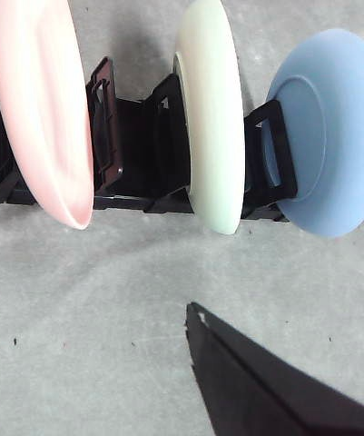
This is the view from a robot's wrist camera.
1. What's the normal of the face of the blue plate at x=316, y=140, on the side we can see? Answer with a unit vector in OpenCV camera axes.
(-0.93, 0.07, -0.35)
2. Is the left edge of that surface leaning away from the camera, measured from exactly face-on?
Yes
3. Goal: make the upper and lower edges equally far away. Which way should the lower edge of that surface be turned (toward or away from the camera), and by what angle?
Turn it 1° toward the camera
